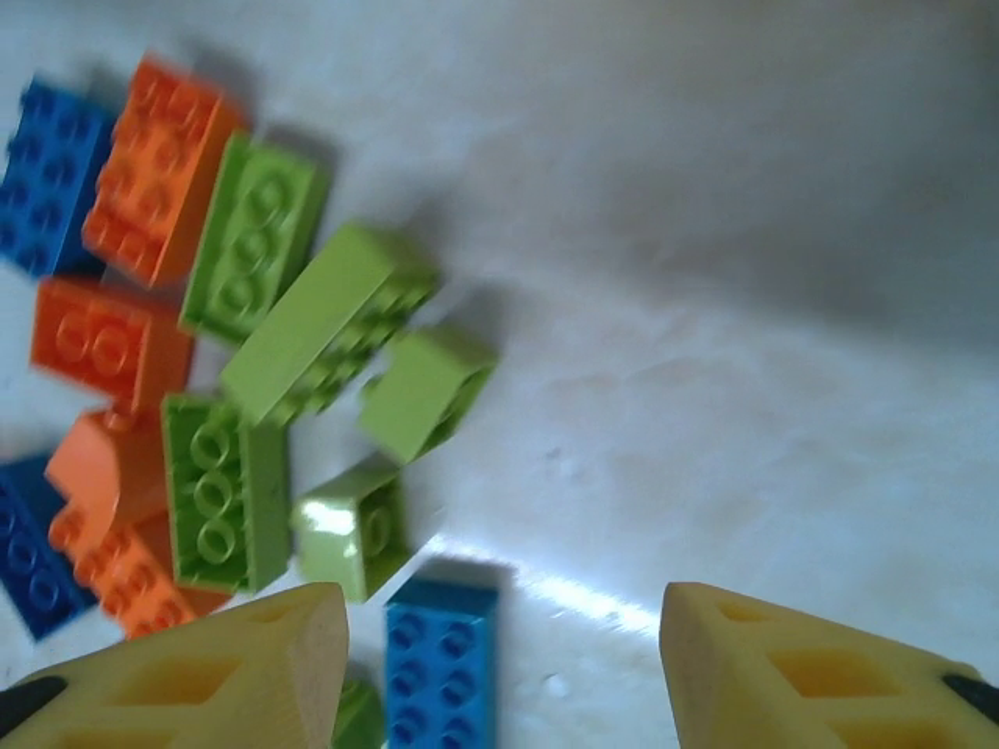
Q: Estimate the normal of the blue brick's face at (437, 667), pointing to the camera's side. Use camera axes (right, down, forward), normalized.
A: x=-0.23, y=0.12, z=-0.97
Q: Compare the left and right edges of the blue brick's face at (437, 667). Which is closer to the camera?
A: the right edge
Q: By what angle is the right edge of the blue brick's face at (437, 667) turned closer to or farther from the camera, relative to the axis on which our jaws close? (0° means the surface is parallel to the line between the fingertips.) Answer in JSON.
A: {"direction": "closer", "degrees": 13}
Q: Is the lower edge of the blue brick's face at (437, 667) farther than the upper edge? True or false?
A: true
